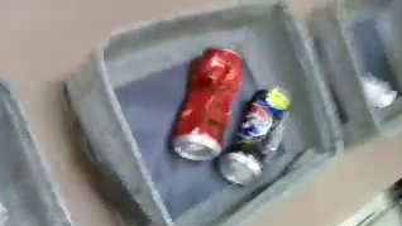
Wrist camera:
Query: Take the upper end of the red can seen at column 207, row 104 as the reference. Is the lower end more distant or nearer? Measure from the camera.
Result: Nearer
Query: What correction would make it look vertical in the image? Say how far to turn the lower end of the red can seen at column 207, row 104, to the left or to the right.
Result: Turn it to the right by 17°
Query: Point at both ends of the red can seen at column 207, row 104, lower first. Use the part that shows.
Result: column 192, row 160 and column 225, row 49
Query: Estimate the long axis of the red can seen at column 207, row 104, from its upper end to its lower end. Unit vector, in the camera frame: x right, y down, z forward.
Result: x=-0.22, y=0.83, z=-0.51
